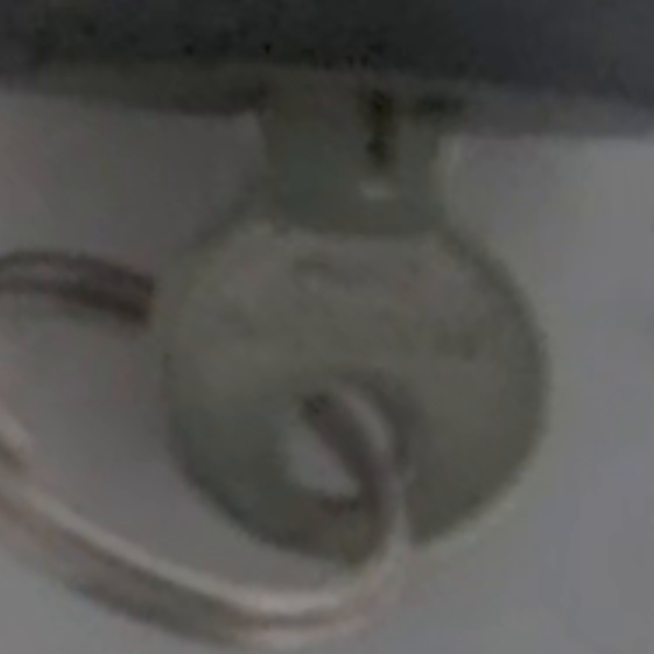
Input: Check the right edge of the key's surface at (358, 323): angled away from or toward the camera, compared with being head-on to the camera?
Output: Away from the camera
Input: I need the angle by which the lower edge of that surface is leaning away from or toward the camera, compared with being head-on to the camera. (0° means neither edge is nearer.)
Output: 0 degrees
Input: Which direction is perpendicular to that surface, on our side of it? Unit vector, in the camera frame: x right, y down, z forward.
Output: [0.38, 0.01, -0.93]
